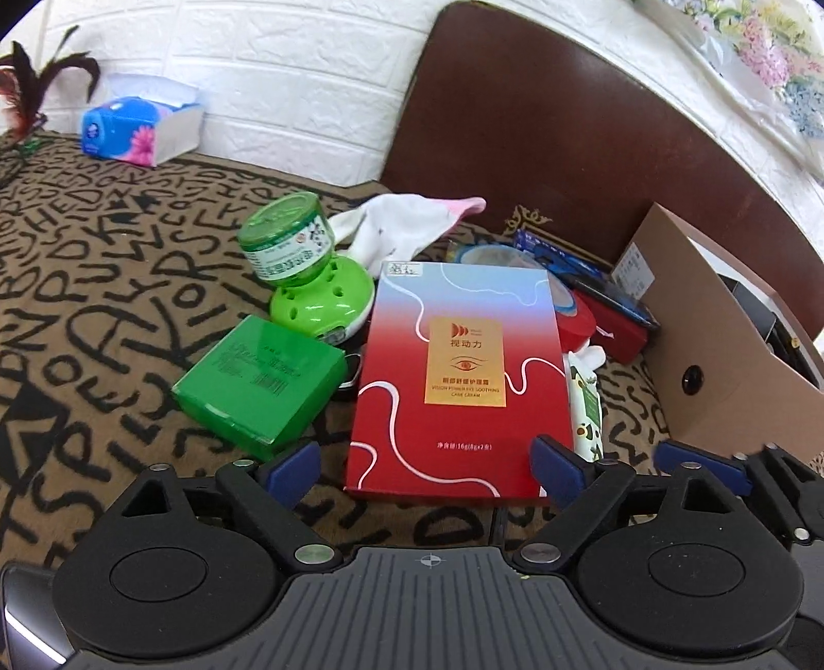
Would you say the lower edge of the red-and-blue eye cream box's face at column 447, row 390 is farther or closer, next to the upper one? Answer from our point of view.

closer

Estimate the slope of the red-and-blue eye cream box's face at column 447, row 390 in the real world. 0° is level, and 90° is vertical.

20°

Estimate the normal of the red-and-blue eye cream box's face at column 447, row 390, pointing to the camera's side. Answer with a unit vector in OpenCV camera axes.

[0.02, -0.60, -0.80]

